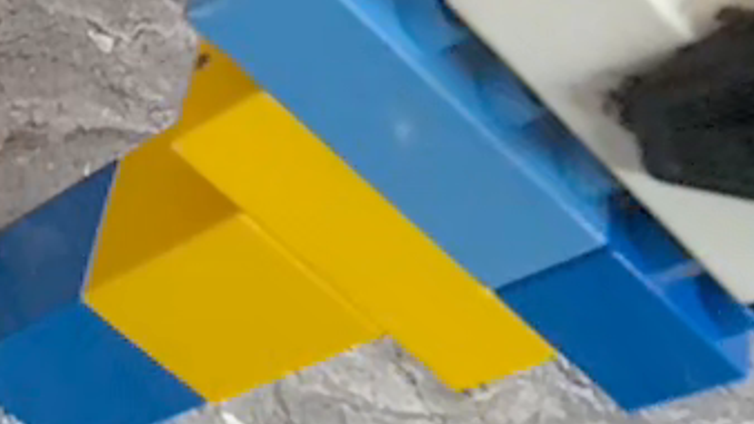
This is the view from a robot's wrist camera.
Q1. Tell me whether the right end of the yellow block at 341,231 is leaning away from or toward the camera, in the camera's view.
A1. Away.

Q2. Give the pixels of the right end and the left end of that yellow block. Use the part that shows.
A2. 522,386 and 174,87

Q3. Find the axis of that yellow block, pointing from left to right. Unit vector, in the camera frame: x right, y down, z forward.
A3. (0.71, 0.61, 0.35)

